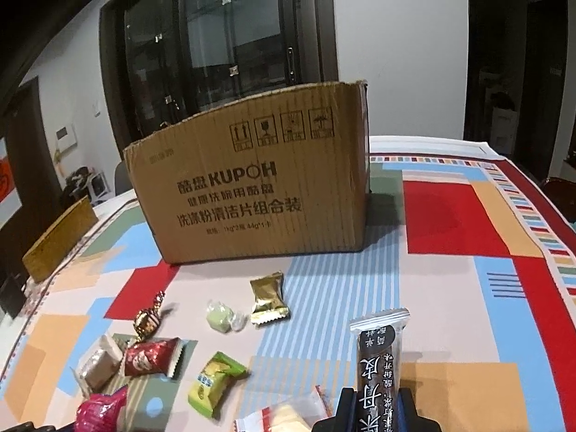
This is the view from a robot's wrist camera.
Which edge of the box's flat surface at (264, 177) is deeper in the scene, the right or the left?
The left edge.
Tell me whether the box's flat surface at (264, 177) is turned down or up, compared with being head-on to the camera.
Down.
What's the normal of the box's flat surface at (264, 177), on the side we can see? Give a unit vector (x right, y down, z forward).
x=-0.27, y=0.47, z=-0.84
